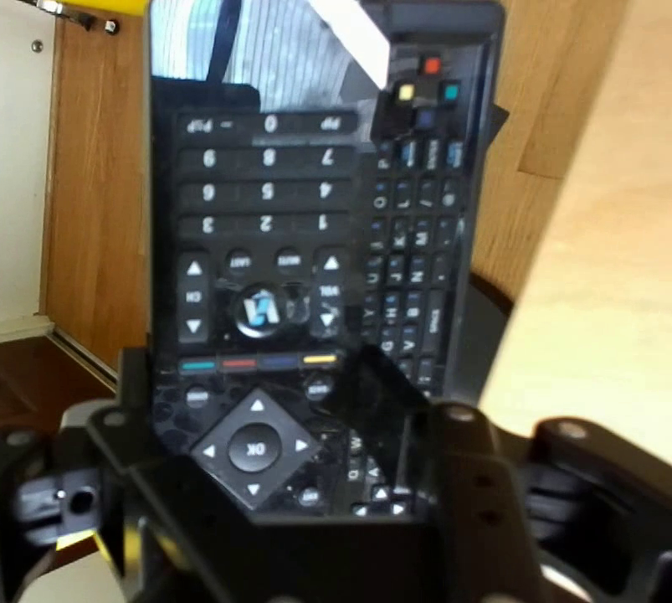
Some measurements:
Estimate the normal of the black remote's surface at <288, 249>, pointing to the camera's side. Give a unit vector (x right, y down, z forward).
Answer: x=0.37, y=0.21, z=-0.90
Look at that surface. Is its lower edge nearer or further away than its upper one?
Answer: Further away
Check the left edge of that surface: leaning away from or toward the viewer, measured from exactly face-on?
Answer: Toward
